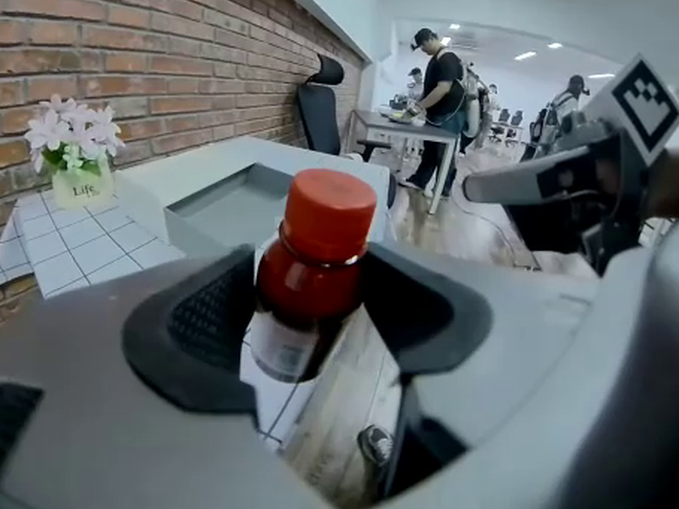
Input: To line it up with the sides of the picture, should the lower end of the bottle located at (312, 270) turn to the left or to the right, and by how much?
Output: turn it 18 degrees right
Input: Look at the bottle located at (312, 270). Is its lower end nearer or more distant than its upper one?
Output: more distant
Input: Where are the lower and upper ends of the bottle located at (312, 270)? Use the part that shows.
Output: (273, 378) and (341, 172)
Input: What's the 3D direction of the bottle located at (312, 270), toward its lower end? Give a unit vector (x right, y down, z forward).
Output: (-0.28, 0.79, 0.54)
